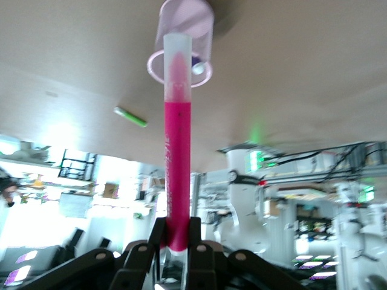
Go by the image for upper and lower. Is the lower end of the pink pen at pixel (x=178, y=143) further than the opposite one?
Yes.
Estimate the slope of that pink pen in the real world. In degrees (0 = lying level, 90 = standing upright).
57 deg.
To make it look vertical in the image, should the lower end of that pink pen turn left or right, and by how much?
0 deg.
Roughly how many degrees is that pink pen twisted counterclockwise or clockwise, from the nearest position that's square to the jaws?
2 deg clockwise.
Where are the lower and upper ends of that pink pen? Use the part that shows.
(x=178, y=254) and (x=178, y=33)
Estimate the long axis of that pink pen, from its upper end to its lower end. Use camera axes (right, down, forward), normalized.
[-0.02, 0.96, 0.27]
